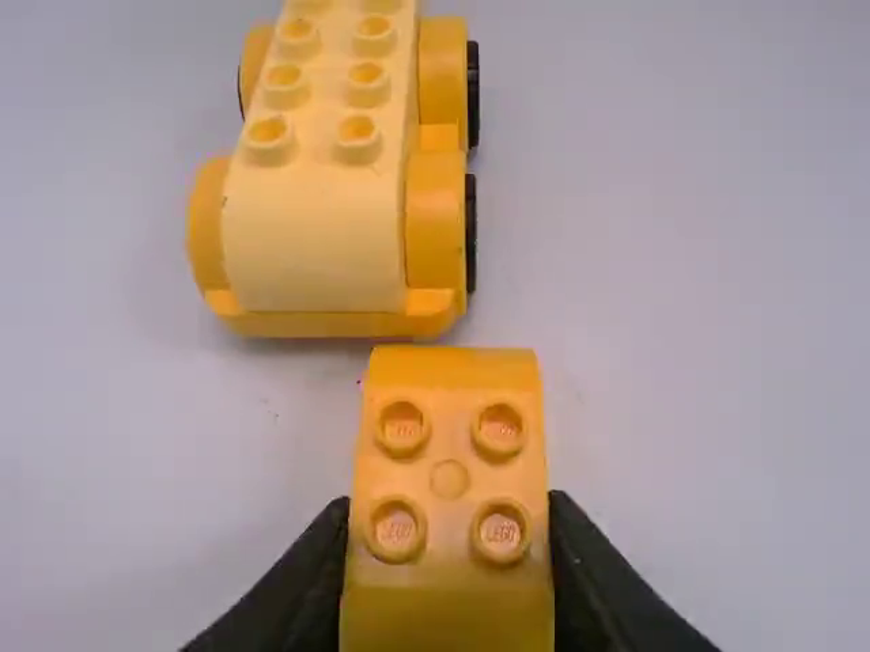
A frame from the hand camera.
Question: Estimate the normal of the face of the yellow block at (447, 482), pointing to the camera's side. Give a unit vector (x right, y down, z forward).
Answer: (-0.06, -0.45, -0.89)

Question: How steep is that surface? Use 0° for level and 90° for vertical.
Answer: 3 degrees

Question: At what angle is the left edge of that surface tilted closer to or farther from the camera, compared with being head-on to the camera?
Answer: 2 degrees farther

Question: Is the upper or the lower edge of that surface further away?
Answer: Upper

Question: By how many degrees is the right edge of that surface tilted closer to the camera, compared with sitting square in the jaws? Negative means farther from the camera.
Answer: 2

